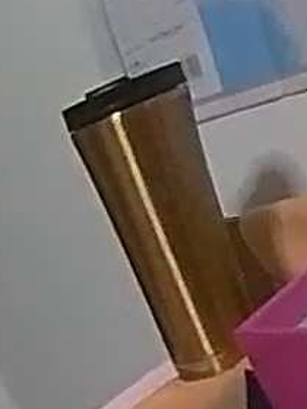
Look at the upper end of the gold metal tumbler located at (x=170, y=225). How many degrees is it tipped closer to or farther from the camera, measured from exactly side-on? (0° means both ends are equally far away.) 13 degrees closer.
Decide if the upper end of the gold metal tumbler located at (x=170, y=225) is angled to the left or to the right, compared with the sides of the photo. Left.
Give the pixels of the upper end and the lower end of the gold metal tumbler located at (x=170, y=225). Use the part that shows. (x=118, y=80) and (x=229, y=368)
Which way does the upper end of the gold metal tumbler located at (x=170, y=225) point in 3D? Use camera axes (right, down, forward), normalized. x=-0.38, y=-0.91, z=-0.19
